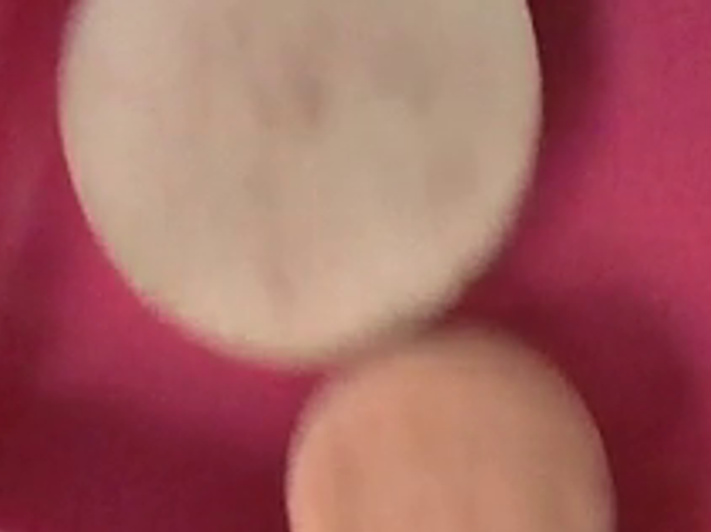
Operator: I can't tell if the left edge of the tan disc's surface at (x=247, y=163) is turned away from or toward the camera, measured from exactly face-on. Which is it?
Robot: Away.
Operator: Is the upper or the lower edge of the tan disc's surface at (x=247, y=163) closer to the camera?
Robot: Lower.
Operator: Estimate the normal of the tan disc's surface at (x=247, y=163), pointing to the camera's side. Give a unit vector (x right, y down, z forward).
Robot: x=-0.19, y=-0.19, z=-0.96
